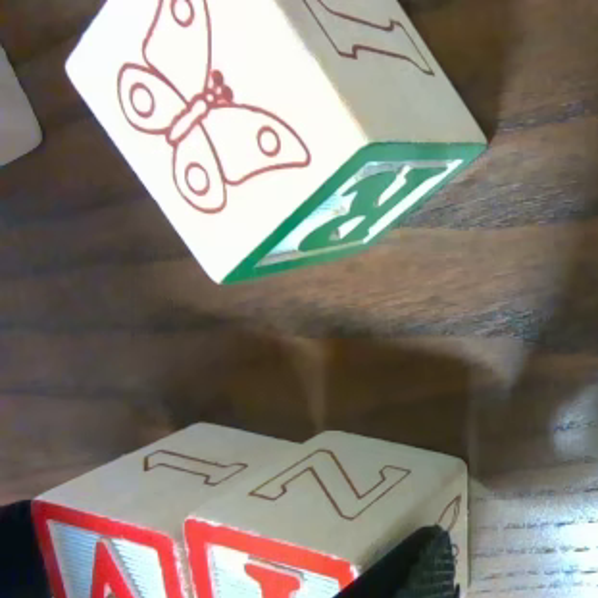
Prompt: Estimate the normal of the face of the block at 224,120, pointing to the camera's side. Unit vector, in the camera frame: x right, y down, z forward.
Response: [-0.66, 0.22, -0.71]

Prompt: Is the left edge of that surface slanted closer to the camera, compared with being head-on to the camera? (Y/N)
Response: N

